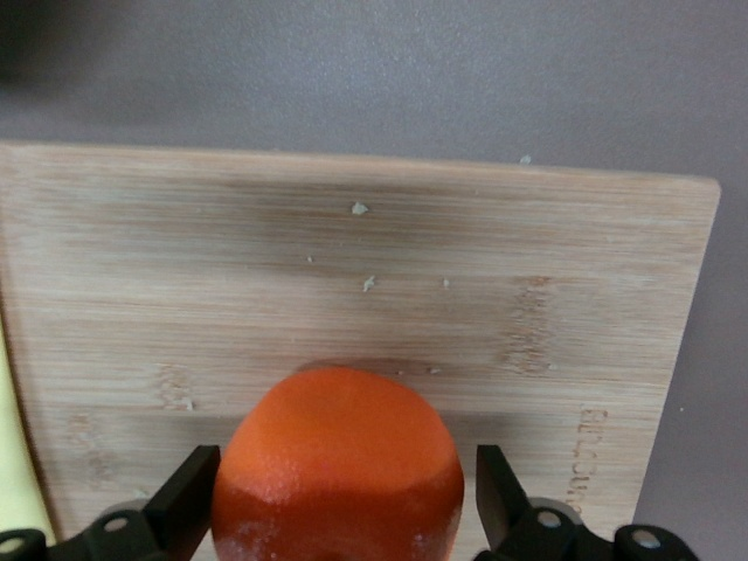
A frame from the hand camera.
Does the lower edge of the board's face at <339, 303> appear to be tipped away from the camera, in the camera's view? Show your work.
Normal (right, down, forward): [0.01, 0.28, -0.96]
Result: Yep
